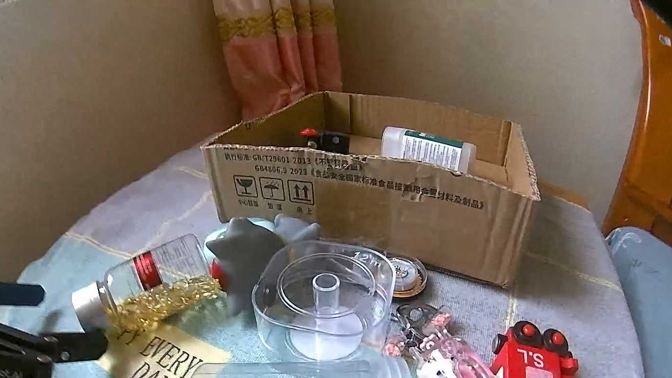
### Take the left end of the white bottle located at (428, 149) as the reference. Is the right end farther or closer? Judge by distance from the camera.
Closer.

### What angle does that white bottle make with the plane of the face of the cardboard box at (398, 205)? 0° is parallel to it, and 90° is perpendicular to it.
4°.

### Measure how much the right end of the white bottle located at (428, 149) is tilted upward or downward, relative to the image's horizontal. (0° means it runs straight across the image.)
13° downward.

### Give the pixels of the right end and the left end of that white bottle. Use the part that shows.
(474, 161) and (381, 139)

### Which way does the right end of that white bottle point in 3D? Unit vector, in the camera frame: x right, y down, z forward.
(0.91, 0.19, -0.38)

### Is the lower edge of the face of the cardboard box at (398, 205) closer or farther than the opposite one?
Farther.

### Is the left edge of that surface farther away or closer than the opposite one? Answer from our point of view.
Farther away.

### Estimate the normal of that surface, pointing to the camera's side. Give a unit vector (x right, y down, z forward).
(-0.36, 0.40, -0.84)

